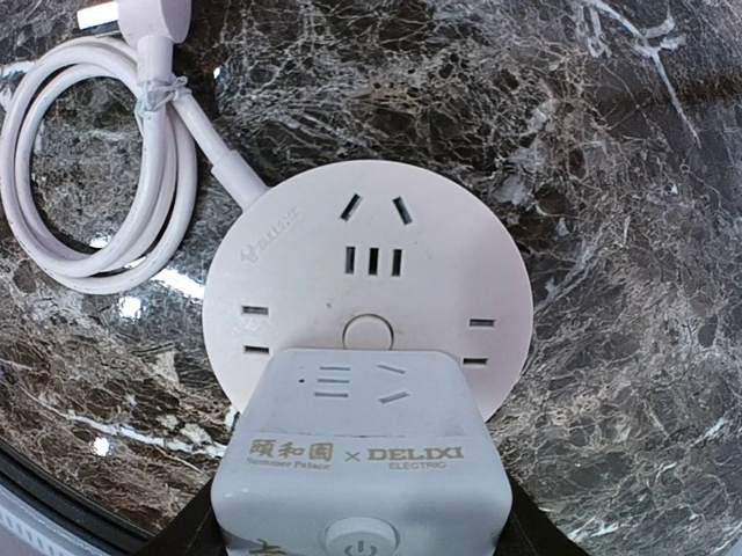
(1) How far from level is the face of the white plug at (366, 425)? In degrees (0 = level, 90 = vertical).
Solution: 89°
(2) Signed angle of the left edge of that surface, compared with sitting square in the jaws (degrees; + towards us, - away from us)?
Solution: 3
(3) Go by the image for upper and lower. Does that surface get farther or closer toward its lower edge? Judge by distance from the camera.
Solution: Closer
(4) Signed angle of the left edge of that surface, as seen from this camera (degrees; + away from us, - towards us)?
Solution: -5
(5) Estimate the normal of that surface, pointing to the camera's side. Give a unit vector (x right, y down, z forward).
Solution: [0.05, -0.96, -0.28]
